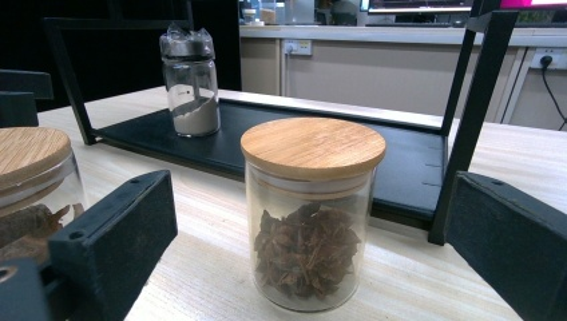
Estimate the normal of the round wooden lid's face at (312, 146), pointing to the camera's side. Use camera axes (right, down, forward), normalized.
[0.00, -0.90, -0.43]
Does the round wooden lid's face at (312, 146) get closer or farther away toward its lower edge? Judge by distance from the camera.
Closer
